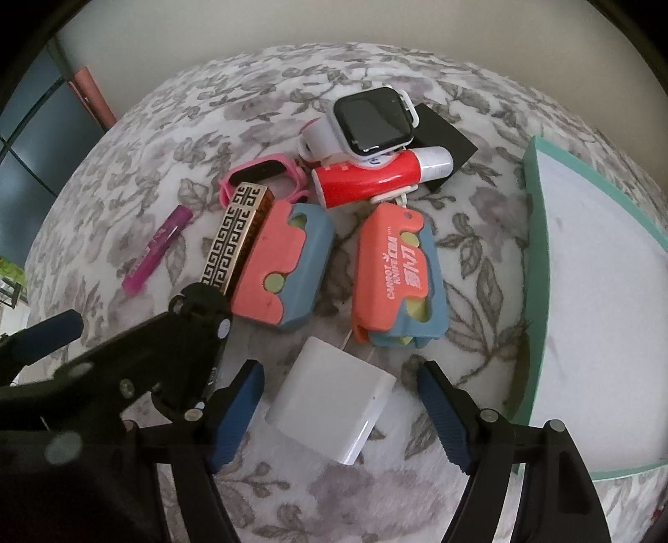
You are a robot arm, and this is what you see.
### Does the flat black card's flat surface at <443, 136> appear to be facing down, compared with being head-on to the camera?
no

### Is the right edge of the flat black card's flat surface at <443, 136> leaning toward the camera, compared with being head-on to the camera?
no

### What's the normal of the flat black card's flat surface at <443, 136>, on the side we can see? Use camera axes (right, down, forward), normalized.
x=0.10, y=-0.26, z=-0.96

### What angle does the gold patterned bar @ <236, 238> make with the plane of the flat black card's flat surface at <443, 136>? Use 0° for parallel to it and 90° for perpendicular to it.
6 deg

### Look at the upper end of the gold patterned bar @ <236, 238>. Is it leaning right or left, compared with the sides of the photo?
right

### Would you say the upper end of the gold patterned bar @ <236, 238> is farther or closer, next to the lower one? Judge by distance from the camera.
farther

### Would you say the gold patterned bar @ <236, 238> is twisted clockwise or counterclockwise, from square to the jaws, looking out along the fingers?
clockwise

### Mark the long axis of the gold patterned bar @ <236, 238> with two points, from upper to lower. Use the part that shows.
<261, 184> and <215, 294>

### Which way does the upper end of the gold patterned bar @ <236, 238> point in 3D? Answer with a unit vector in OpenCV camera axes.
x=0.32, y=-0.93, z=0.18

